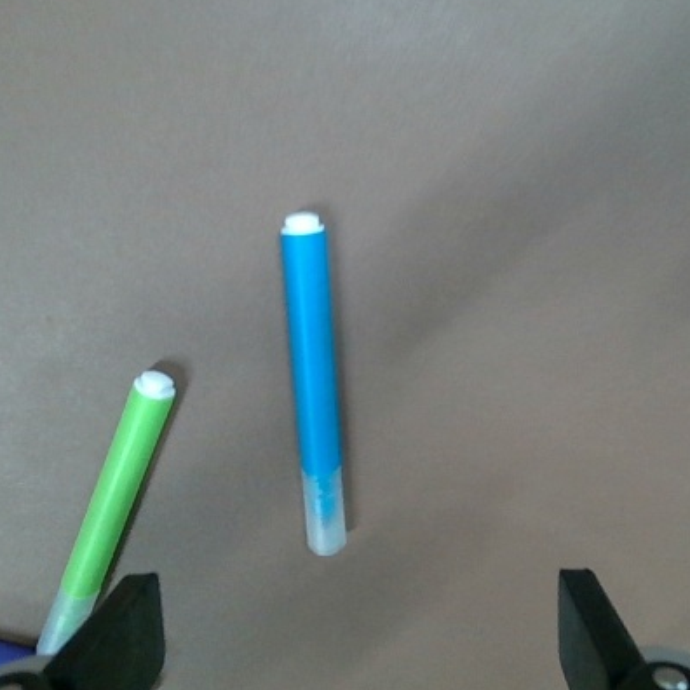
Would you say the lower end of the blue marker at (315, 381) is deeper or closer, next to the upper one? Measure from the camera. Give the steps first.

Ends: lower (327, 555); upper (303, 212)
Axis, upper to lower (right, down, forward): [0.05, 0.96, 0.28]
Result: Deeper.

